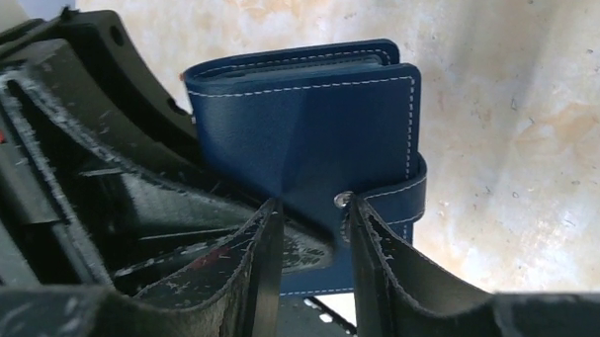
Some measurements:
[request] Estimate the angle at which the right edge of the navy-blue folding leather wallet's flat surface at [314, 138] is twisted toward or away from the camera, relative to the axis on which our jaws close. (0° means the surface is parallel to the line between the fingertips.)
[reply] 0 degrees
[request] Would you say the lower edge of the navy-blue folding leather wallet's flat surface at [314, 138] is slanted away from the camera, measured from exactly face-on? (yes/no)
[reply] Yes
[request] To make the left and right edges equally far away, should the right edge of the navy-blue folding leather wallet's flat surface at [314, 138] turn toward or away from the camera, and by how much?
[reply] Turn it away from the camera by 1 degree
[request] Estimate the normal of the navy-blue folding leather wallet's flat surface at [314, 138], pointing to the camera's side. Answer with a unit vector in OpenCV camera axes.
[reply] [-0.05, 0.56, -0.83]
